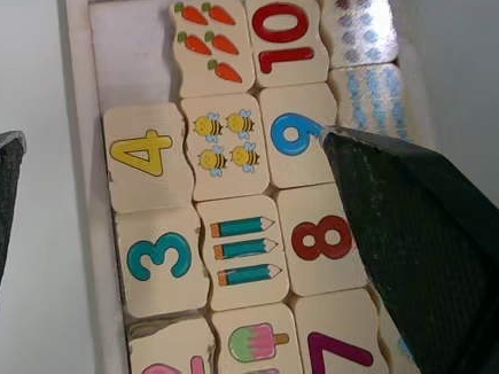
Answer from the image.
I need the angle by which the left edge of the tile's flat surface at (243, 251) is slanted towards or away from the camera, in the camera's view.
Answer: Towards by 16 deg.
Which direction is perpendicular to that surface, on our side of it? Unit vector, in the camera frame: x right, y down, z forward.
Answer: [0.29, 0.02, -0.96]
